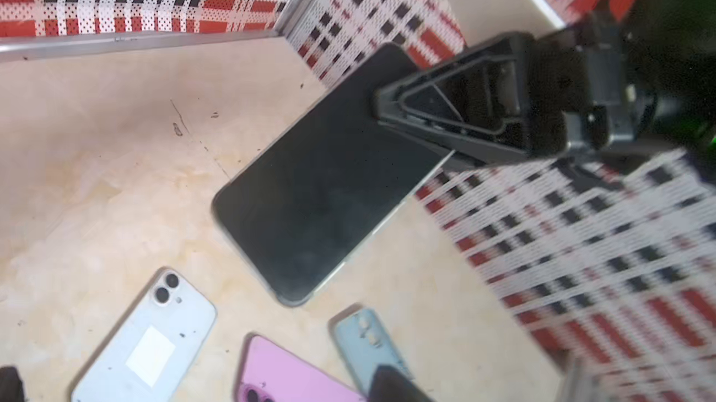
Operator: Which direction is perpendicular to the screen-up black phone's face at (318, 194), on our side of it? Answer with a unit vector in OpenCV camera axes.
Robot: (0.40, -0.17, -0.90)
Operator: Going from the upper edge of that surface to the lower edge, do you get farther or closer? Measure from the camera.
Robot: Closer.
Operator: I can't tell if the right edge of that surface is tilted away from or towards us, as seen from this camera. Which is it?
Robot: Away from us.
